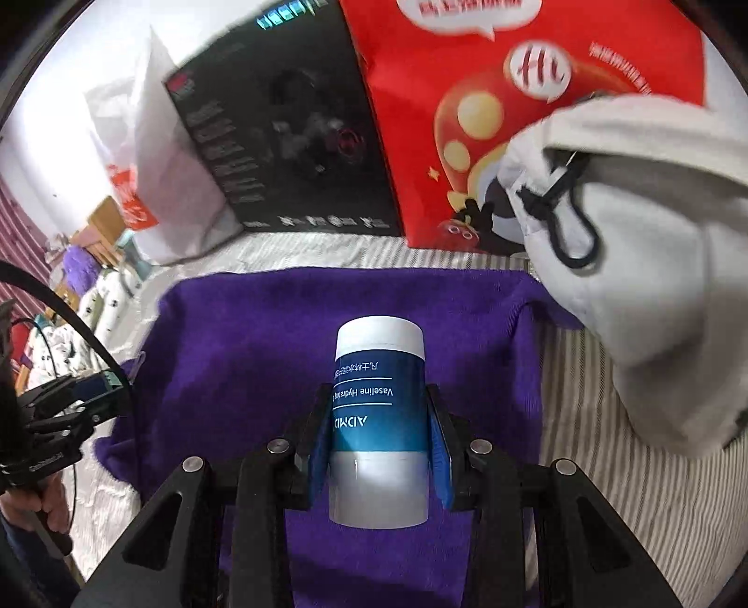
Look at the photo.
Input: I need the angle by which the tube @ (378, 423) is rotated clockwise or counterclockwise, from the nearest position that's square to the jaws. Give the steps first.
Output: Ends: upper (376, 315); lower (380, 529)
Axis, lower to upper (right, down, forward): x=-0.01, y=-0.86, z=0.51
Fingers: x=0.02, y=-0.21, z=0.98
Result: CCW by 2 degrees
